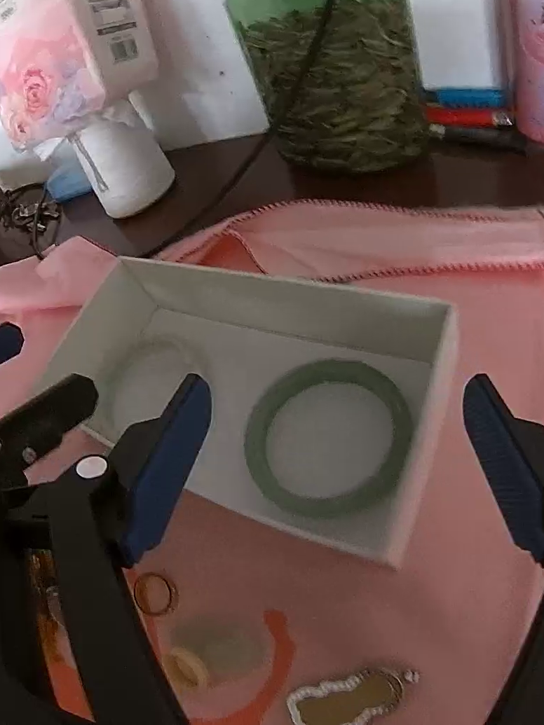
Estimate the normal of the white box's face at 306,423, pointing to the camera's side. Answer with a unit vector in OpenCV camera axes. x=-0.37, y=-0.47, z=-0.80
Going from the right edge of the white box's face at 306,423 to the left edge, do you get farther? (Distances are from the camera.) Yes
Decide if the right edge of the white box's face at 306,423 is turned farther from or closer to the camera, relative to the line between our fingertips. Closer
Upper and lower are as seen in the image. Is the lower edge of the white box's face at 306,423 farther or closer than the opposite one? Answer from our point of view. Closer
